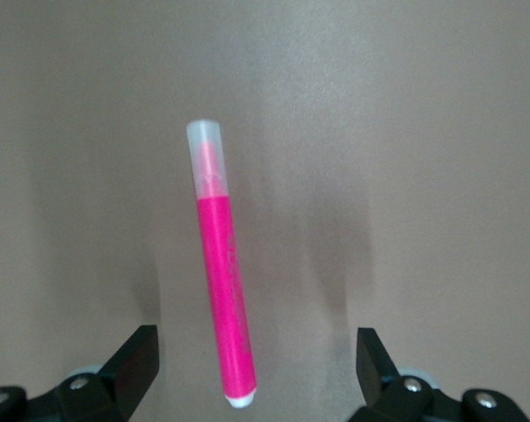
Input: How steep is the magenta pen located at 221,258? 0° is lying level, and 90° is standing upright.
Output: 2 deg.
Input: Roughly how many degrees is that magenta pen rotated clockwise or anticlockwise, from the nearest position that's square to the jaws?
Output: 8 deg anticlockwise.
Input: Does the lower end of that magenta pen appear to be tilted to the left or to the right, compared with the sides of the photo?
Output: To the right.
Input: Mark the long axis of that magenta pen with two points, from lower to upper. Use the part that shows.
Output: 243,407 and 201,120
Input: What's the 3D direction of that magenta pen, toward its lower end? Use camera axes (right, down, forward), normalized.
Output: [0.15, 0.99, -0.04]
